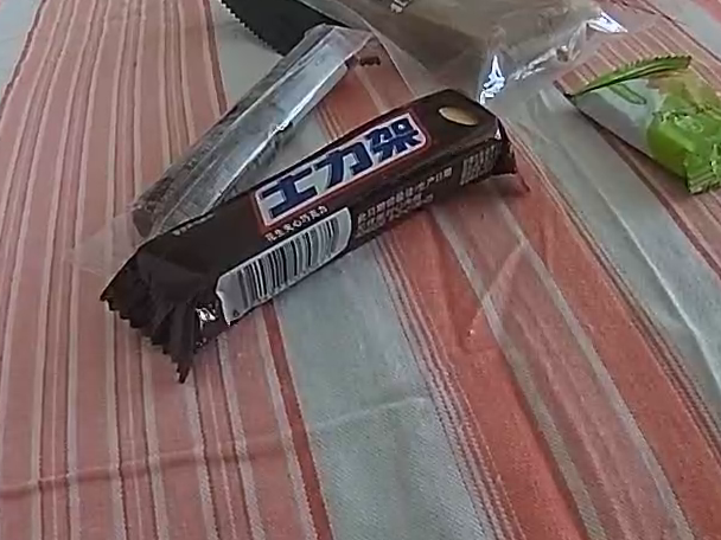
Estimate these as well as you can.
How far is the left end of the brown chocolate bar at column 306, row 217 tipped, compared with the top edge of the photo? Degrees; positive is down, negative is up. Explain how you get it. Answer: Ends: left column 123, row 331; right column 496, row 114
Result: 30
